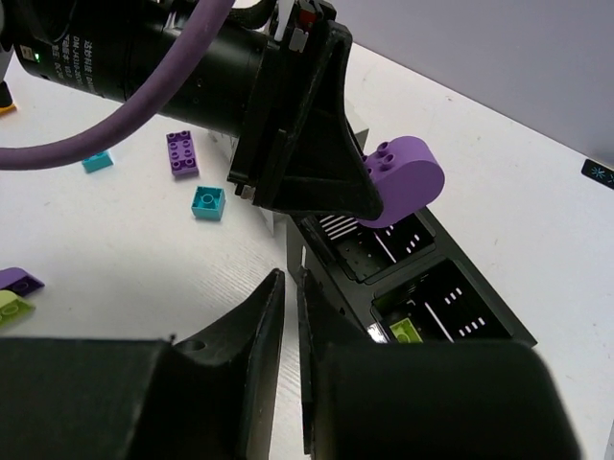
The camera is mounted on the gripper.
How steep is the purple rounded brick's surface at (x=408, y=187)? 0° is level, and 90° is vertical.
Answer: 70 degrees
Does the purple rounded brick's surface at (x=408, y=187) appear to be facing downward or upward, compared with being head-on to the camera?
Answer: Down
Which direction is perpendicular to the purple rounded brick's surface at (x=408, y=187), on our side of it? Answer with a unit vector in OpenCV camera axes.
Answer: [0.01, 0.67, -0.74]
